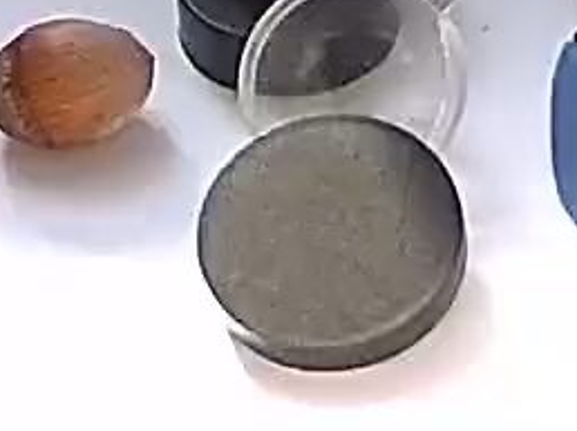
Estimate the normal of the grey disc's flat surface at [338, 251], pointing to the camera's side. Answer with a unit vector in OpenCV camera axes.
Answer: (-0.17, -0.40, -0.90)
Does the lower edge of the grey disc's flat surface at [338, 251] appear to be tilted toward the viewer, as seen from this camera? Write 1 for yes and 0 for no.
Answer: 1
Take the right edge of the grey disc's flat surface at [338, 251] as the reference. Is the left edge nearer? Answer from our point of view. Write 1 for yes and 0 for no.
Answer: 0
